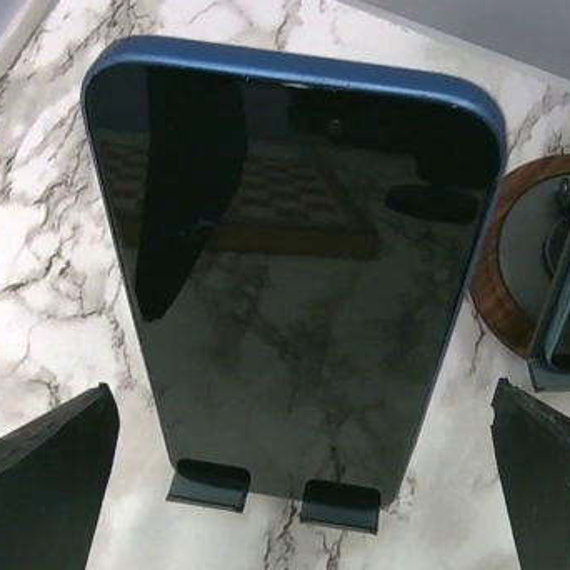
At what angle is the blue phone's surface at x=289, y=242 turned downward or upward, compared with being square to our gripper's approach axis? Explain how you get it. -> Normal (right, down, forward): x=-0.17, y=0.73, z=-0.66
Fingers: x=0.04, y=-0.73, z=0.68
Result: 1 degree down
